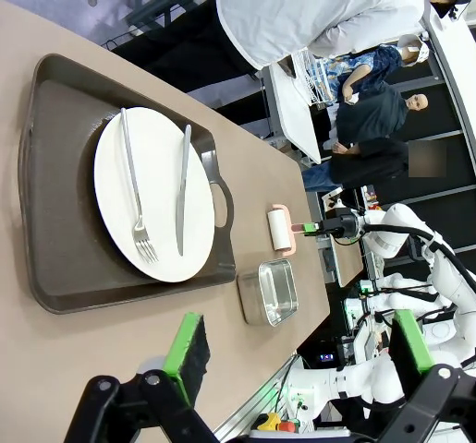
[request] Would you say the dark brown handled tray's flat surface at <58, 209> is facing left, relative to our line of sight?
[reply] No.
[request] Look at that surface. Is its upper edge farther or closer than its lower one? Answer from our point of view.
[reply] Farther.
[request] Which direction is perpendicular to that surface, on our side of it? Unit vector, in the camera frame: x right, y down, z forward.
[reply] (0.83, -0.21, -0.52)
